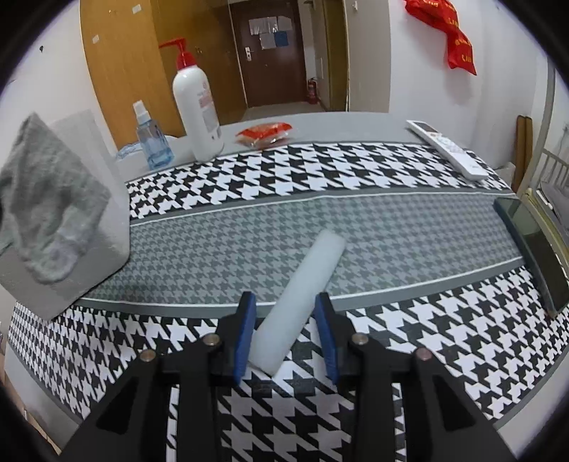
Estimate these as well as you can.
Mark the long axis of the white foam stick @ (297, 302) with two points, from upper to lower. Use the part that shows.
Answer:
(335, 234) and (256, 367)
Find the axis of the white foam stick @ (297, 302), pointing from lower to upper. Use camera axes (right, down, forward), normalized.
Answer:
[0.50, -0.68, 0.54]
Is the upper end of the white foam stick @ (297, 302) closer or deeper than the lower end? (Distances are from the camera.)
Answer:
Deeper
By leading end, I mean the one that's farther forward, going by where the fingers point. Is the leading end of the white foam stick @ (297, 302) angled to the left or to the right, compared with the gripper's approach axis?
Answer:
Right
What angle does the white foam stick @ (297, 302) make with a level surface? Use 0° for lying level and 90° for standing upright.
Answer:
1°
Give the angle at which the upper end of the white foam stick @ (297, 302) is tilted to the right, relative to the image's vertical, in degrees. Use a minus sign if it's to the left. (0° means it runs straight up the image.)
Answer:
30
